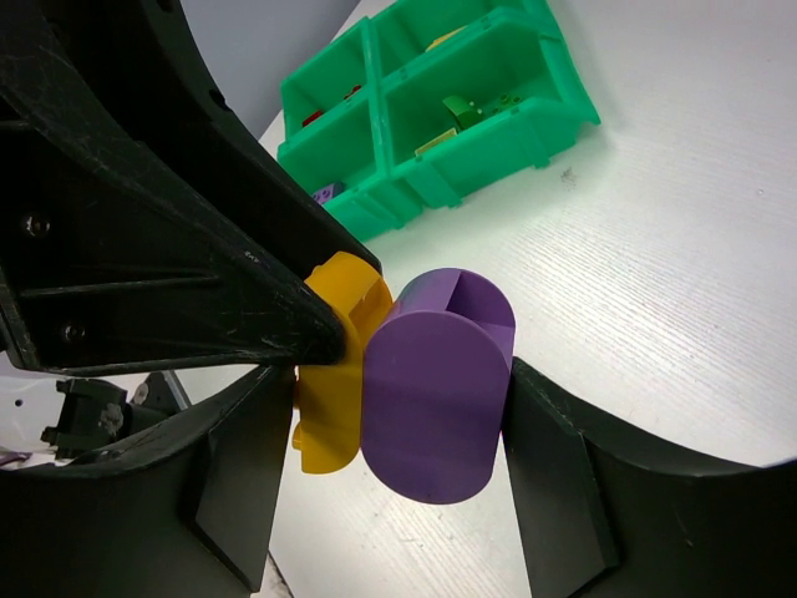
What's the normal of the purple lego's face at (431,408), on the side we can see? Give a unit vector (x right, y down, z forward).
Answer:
x=-0.22, y=0.34, z=-0.92
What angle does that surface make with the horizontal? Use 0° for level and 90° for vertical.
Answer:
46 degrees
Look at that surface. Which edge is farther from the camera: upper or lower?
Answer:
Lower
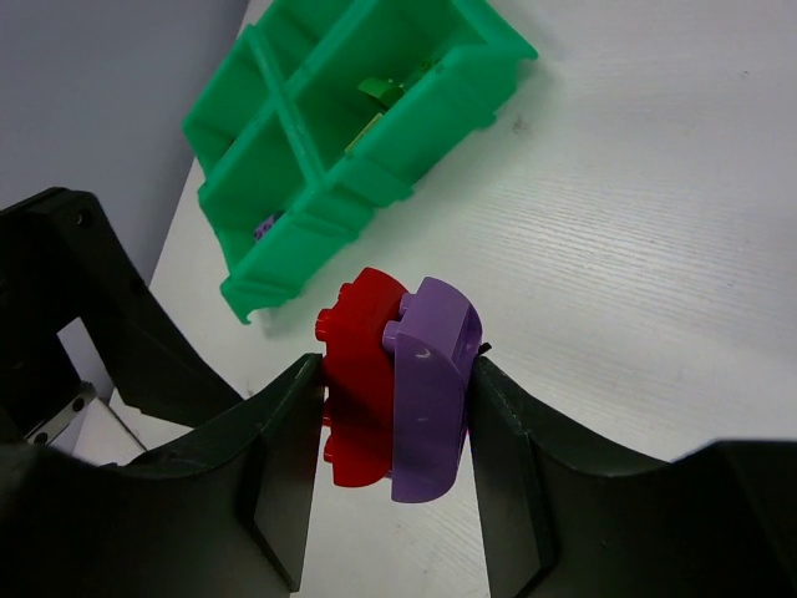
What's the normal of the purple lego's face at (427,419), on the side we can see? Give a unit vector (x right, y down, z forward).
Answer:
x=-0.22, y=0.48, z=-0.85
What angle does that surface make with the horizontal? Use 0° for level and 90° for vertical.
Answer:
46 degrees
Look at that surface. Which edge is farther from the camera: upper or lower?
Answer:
Lower
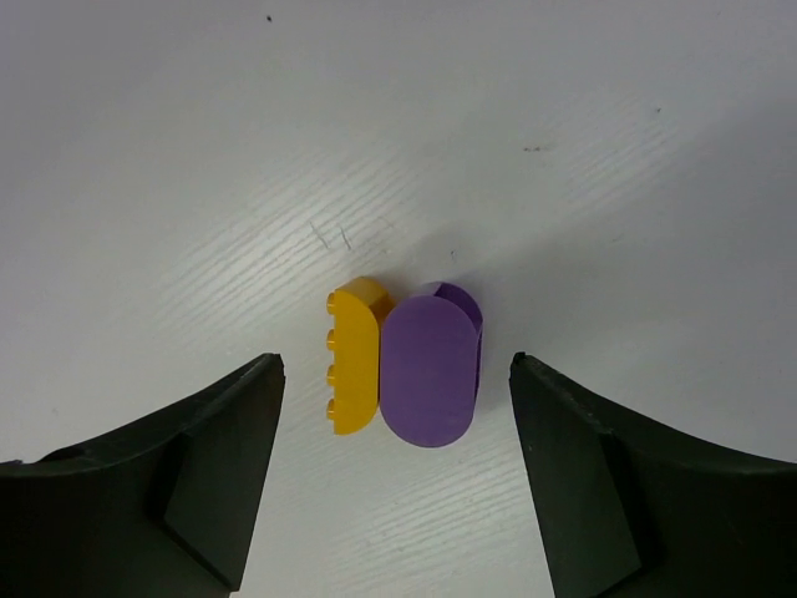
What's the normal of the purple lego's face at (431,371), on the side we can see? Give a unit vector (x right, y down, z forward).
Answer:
x=-0.22, y=0.21, z=-0.95
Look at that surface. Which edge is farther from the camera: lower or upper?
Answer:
Lower
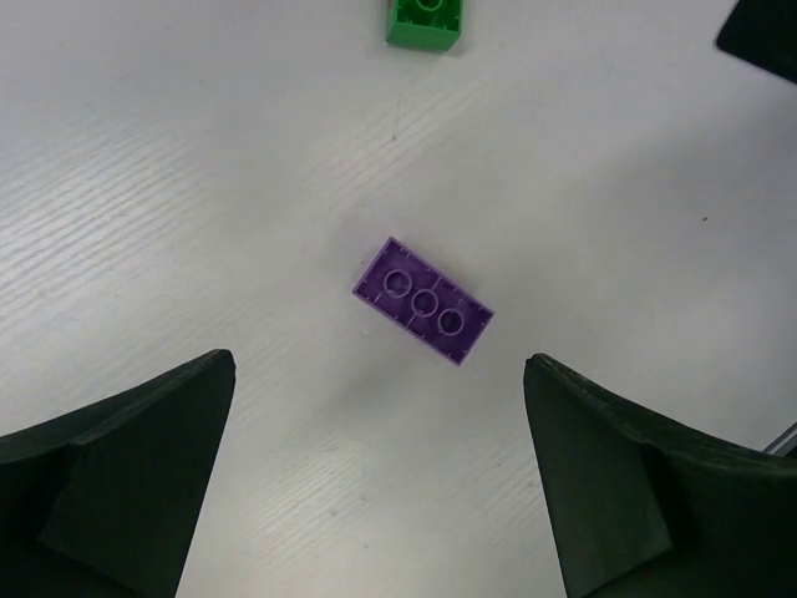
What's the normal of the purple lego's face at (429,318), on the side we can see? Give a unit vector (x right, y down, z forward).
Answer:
x=0.17, y=0.08, z=-0.98
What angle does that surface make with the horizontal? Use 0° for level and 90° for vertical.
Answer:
4 degrees
